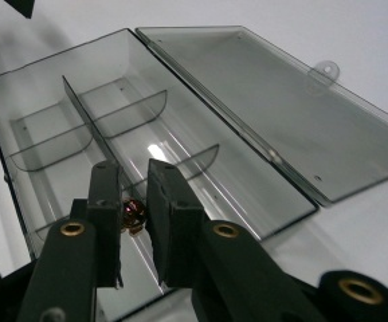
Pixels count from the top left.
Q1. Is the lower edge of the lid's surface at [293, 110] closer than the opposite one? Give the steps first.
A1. Normal (right, down, forward): (0.11, -0.58, -0.80)
Result: Yep

